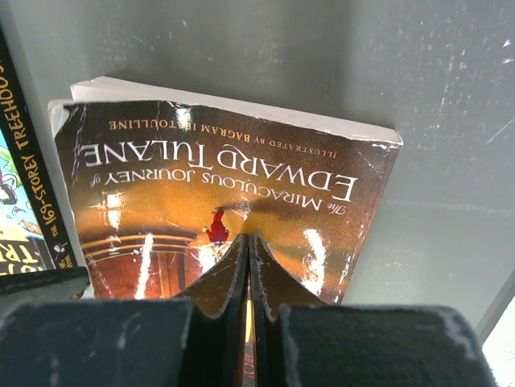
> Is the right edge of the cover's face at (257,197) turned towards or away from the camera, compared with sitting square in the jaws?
towards the camera
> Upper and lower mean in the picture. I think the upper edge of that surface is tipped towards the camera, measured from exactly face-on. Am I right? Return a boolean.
true
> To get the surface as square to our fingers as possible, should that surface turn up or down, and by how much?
turn it 17° down
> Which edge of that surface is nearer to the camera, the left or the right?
the right edge
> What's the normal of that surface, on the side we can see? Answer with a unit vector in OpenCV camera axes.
(-0.21, 0.52, -0.83)
